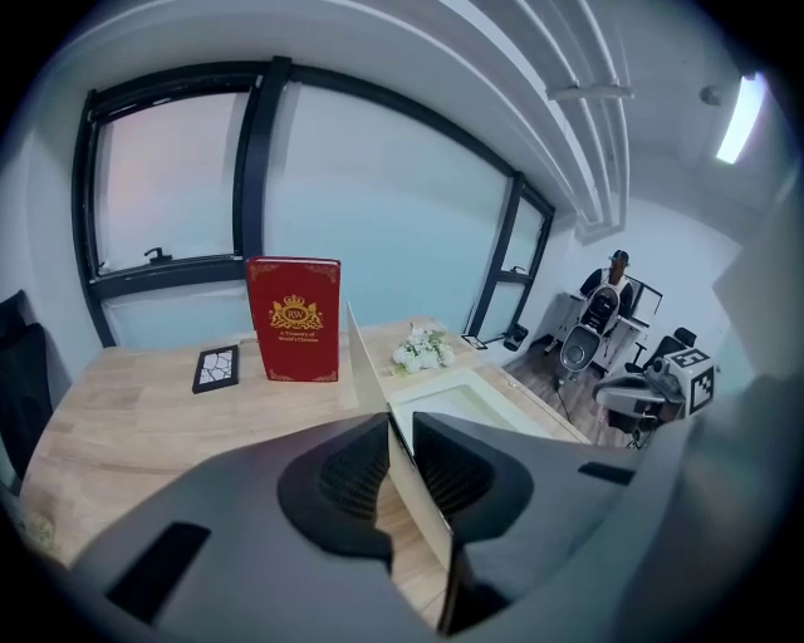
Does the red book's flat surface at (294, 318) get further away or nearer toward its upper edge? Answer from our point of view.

nearer

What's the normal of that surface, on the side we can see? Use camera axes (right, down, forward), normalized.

[0.24, 0.44, -0.86]

